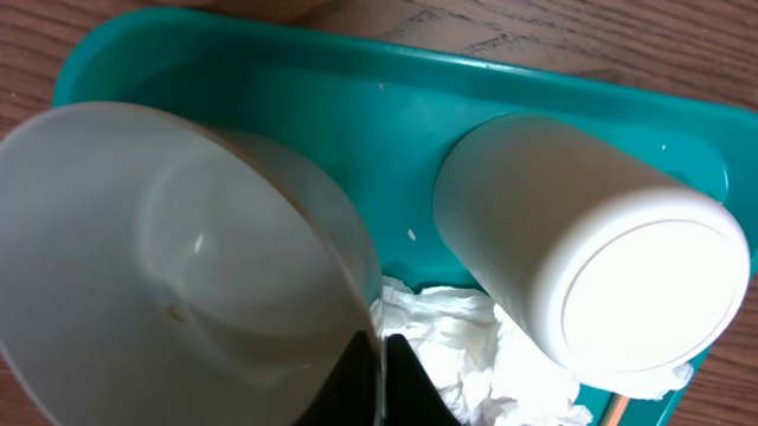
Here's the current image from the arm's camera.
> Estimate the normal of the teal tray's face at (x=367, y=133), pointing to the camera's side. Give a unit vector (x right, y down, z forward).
[0.05, 0.35, -0.93]
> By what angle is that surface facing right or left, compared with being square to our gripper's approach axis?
3 degrees right
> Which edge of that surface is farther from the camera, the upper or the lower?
lower
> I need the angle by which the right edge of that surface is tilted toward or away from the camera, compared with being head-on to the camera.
1 degree away
